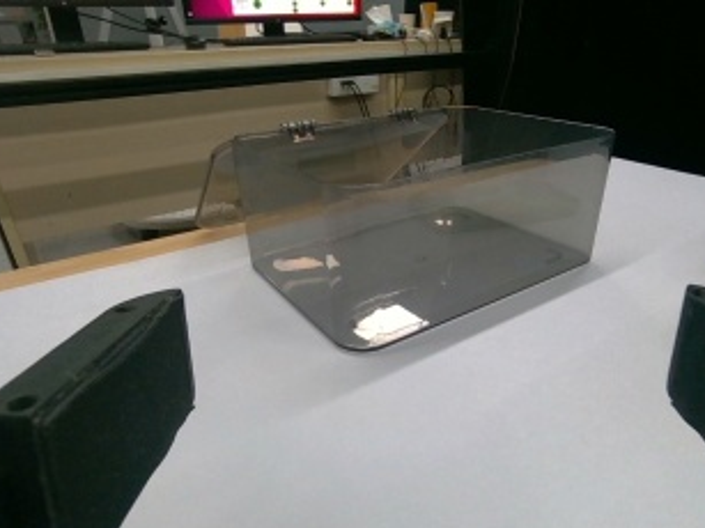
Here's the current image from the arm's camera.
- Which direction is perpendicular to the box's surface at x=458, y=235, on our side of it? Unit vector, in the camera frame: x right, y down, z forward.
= [0.51, 0.36, -0.78]
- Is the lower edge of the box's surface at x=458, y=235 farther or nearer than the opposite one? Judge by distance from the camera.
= farther
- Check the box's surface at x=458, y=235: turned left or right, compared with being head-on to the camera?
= right
